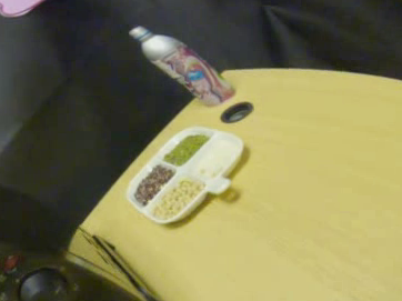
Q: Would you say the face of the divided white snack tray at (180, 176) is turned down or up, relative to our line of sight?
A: Up
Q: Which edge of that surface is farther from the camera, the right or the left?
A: Left
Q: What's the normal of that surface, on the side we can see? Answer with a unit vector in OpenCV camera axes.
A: (-0.57, -0.66, -0.49)
